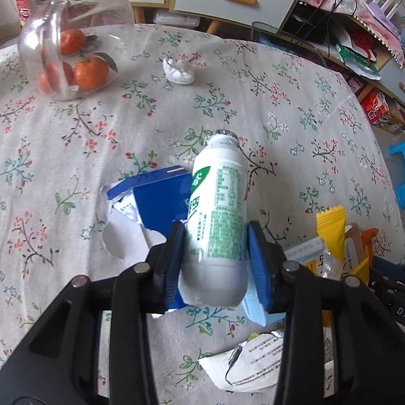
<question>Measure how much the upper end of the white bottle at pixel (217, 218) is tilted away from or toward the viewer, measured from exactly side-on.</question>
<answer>32° away from the viewer</answer>
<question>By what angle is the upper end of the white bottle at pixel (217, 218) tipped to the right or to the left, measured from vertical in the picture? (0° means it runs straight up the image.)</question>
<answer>4° to the right</answer>
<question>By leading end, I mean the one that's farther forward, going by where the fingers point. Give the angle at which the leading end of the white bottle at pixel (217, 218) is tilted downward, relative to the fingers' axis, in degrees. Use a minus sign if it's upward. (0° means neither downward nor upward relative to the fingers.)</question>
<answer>-37</answer>
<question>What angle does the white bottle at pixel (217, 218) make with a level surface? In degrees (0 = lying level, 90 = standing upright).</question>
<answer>13°</answer>
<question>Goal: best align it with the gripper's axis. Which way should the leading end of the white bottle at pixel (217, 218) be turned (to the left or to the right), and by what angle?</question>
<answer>turn it 5° to the left</answer>
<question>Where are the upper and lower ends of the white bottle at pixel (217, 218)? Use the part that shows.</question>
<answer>(223, 129) and (211, 306)</answer>
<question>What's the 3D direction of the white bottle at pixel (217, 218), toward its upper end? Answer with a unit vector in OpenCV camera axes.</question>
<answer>(0.10, -0.86, 0.50)</answer>
